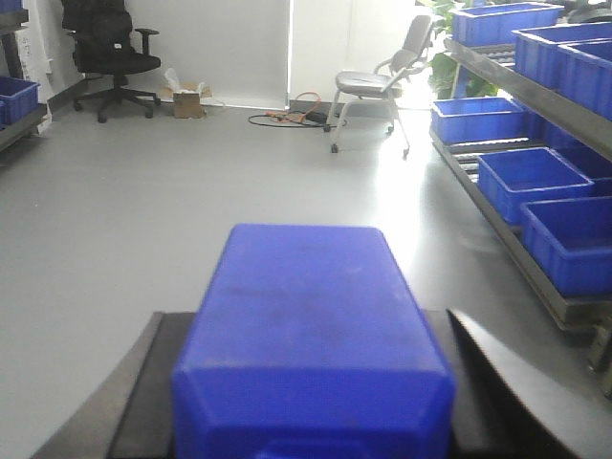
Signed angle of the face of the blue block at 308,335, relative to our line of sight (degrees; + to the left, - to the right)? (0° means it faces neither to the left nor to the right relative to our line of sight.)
-1
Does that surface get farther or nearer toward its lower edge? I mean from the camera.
Nearer.
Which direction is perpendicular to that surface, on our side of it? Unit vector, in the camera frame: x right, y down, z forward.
[0.01, -0.91, -0.43]
